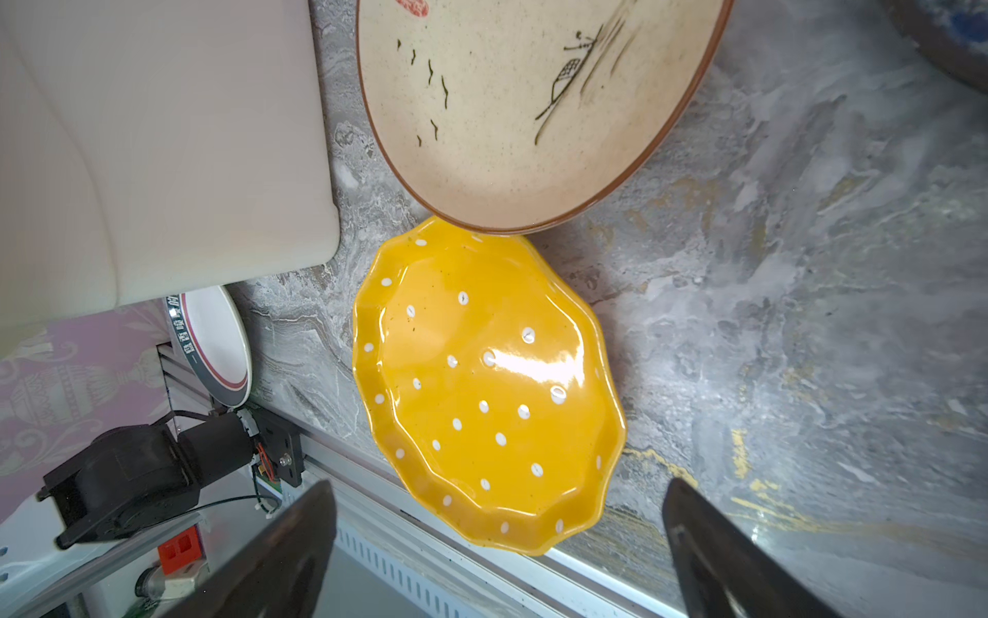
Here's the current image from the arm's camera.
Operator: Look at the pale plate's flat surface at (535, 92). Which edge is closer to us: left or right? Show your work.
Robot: Normal (right, down, forward): (-0.52, 0.19, -0.83)
Result: right
